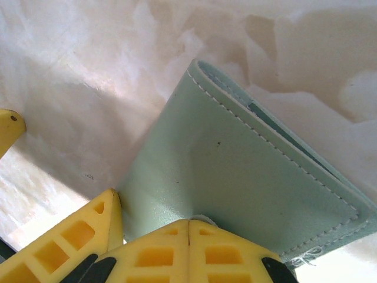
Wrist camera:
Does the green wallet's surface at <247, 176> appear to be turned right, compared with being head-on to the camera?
No

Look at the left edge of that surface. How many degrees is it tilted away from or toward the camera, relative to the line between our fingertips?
25 degrees away from the camera

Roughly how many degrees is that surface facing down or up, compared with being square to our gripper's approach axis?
3 degrees up

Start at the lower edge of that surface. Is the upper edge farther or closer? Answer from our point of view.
Closer

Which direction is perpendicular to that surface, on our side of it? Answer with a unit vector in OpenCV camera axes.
x=-0.42, y=0.35, z=-0.84

